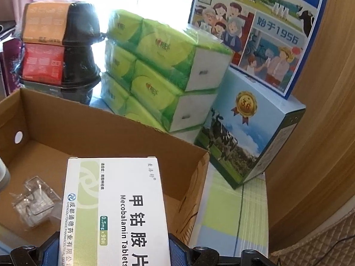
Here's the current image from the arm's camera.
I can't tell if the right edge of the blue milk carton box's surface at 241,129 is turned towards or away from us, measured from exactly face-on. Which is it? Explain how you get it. Normal (right, down, forward): [-0.74, 0.22, -0.64]
Result: towards us
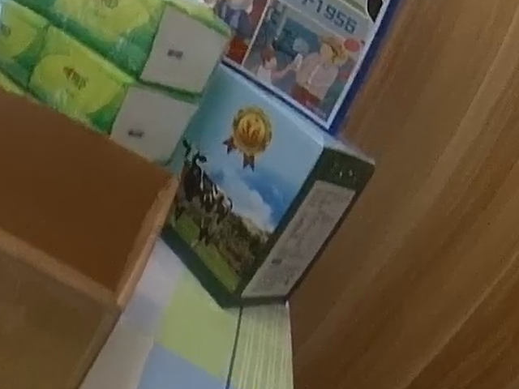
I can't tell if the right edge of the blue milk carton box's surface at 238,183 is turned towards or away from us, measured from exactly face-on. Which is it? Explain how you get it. Normal (right, down, forward): [-0.53, -0.04, -0.85]
Result: towards us
